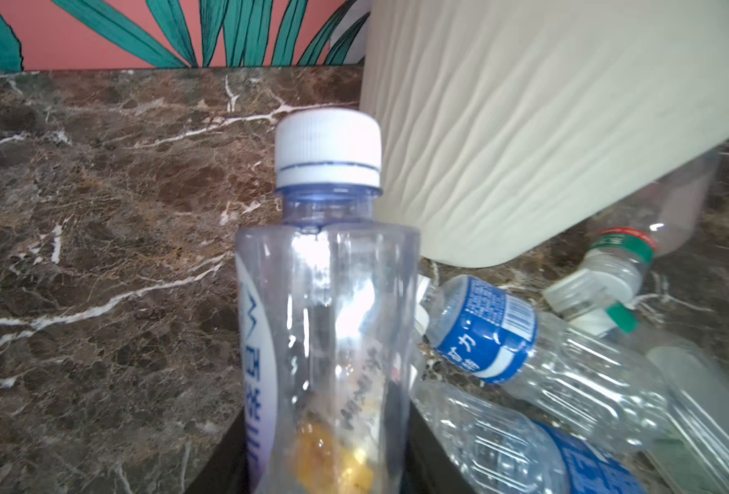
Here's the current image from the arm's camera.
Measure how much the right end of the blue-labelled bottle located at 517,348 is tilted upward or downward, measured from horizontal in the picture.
30 degrees down

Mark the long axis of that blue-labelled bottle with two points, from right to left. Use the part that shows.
664,432 and 425,295

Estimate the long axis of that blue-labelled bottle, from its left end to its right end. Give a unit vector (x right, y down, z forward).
[0.87, 0.45, -0.22]

